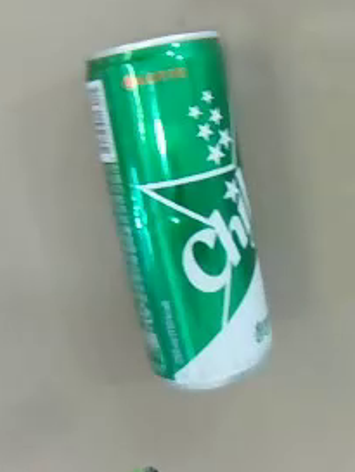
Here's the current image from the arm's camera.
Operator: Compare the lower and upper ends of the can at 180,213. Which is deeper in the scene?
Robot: the lower end
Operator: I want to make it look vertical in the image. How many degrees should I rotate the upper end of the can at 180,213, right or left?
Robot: turn it 12 degrees right
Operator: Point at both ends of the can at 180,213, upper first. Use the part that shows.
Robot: 146,40 and 220,385
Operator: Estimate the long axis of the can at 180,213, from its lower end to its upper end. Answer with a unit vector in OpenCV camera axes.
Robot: (-0.21, -0.94, -0.25)
